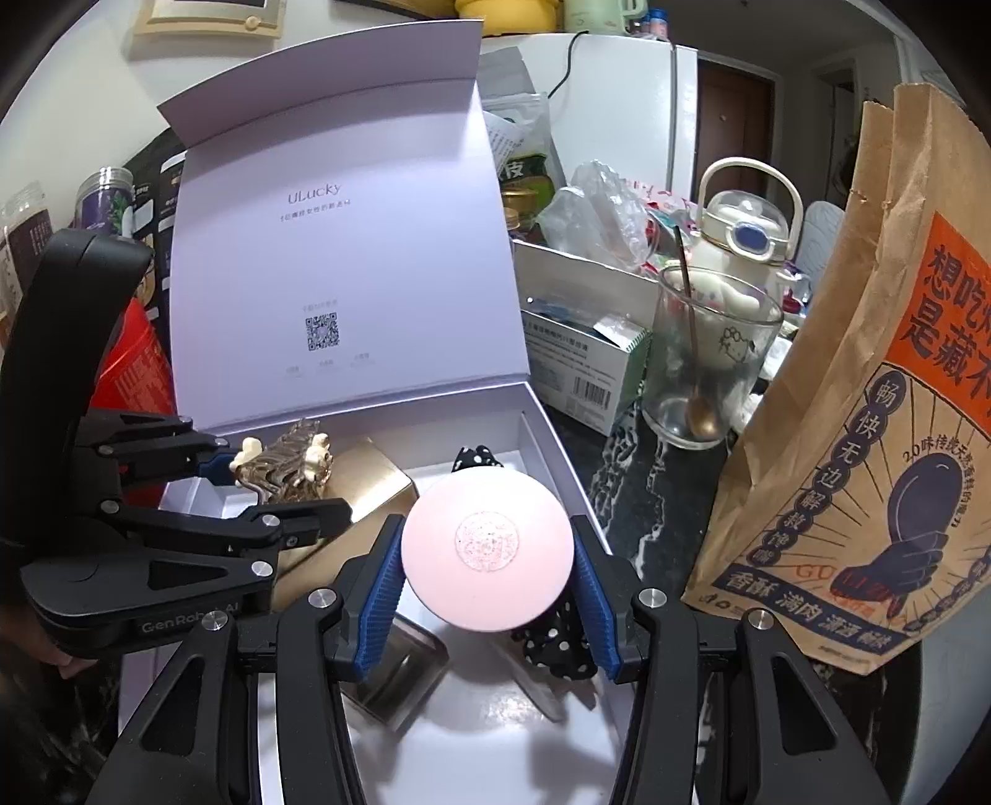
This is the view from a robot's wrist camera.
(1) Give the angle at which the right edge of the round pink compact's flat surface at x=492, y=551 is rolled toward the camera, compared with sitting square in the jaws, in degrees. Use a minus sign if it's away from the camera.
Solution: 1
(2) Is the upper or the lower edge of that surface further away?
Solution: Upper.
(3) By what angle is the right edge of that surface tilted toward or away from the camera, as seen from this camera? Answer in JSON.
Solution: {"direction": "none", "degrees": 0}
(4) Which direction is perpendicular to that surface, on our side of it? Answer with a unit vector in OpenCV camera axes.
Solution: x=0.01, y=-0.65, z=-0.76
